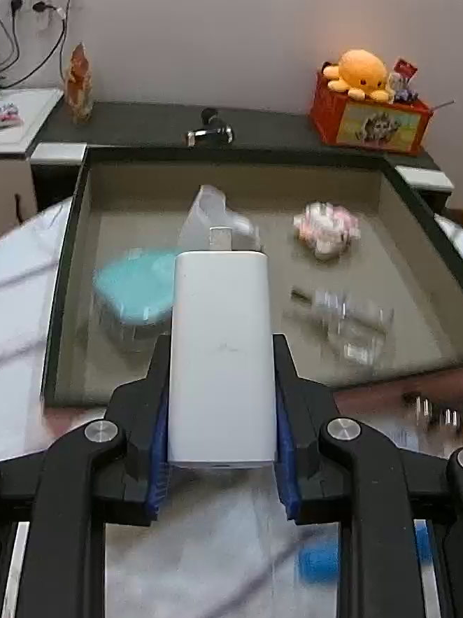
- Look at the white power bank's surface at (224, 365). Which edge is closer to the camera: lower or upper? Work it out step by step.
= Normal (right, down, forward): [0.04, -0.36, -0.93]
Result: lower
